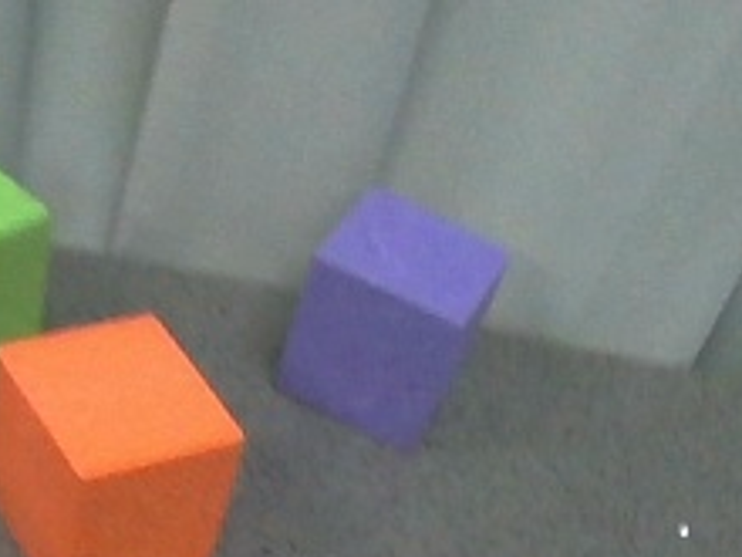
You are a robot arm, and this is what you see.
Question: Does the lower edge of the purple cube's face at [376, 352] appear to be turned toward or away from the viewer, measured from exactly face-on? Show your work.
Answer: Normal (right, down, forward): x=-0.36, y=0.43, z=-0.83
Result: away from the viewer

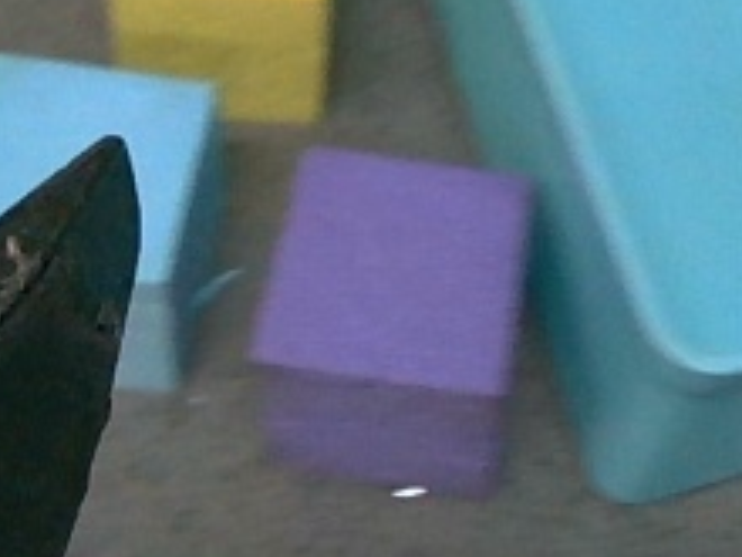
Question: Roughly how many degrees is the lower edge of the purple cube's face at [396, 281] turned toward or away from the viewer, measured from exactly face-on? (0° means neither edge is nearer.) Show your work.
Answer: Normal (right, down, forward): x=0.03, y=-0.48, z=-0.88
Result: 29° toward the viewer

